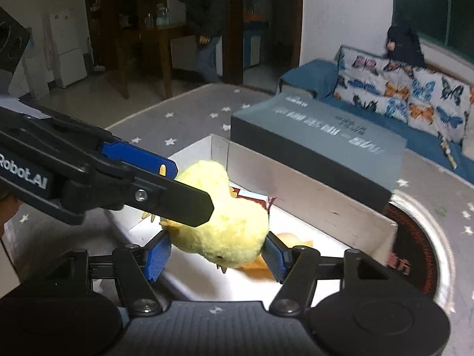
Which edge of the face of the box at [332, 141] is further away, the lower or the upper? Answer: the upper edge
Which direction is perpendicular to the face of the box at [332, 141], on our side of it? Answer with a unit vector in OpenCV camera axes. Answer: [0.03, -0.77, -0.64]
